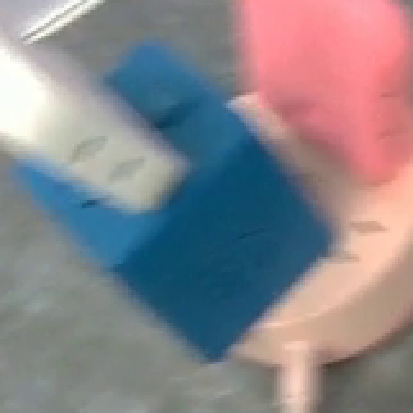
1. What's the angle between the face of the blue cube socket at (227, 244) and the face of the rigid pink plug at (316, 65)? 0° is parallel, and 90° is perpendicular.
87°
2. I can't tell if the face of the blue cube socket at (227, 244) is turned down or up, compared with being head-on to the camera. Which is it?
Down
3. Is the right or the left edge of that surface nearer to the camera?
Left
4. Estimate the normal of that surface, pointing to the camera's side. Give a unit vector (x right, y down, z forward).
(0.52, 0.48, -0.71)
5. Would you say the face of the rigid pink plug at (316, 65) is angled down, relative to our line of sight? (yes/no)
Yes
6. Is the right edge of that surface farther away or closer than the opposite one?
Closer
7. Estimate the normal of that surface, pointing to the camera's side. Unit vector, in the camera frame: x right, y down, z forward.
(-0.83, 0.39, -0.41)
